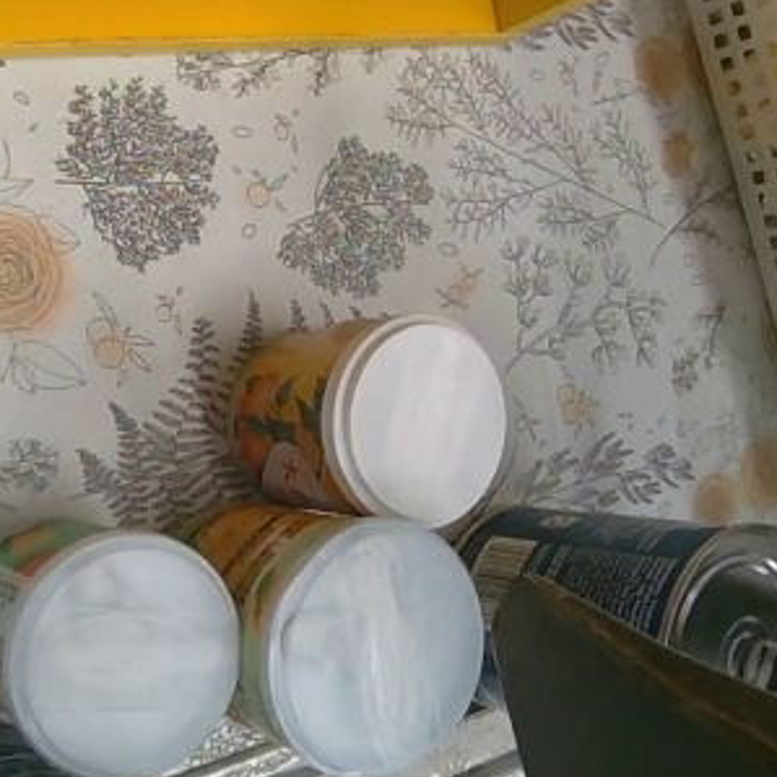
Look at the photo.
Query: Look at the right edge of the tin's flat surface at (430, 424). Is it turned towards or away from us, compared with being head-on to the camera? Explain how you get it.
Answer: Normal (right, down, forward): (0.60, -0.01, -0.80)
Result: Away.
